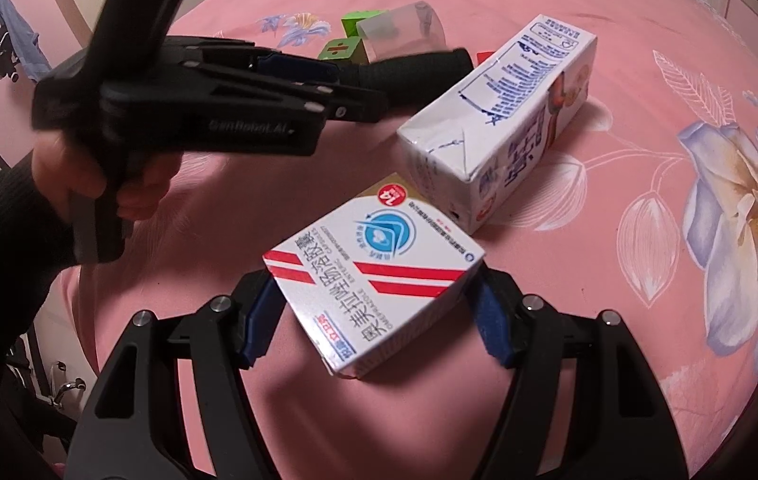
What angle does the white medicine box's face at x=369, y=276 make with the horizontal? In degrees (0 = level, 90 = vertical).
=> 8°
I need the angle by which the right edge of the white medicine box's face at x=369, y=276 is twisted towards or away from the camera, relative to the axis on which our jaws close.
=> towards the camera by 5°
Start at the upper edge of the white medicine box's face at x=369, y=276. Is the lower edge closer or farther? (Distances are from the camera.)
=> closer
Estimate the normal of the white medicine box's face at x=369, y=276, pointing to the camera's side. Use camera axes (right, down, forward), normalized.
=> x=-0.07, y=-0.46, z=-0.88
